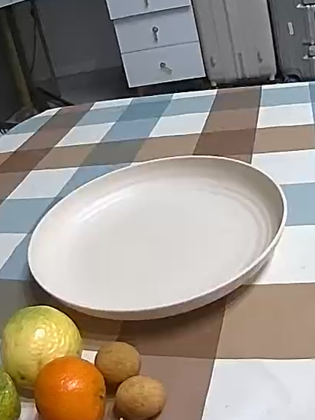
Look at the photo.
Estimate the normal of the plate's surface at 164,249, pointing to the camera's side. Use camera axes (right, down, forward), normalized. (-0.20, -0.82, -0.53)
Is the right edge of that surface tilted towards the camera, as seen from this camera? Yes
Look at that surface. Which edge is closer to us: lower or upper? Lower
